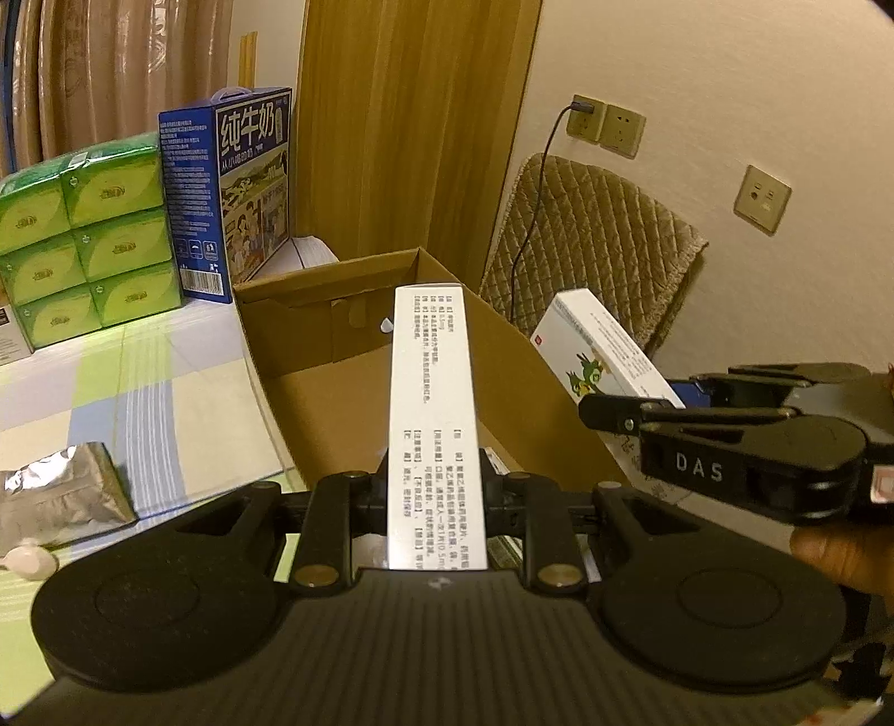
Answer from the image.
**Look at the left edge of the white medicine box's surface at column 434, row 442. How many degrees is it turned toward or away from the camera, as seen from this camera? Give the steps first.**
Normal (right, down, forward): (0.04, -0.59, -0.81)
Result: Toward by 1 deg

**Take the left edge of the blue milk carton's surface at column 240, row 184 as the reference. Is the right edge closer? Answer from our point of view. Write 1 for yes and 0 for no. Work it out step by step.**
Normal (right, down, forward): (0.98, 0.18, 0.02)
Result: 0

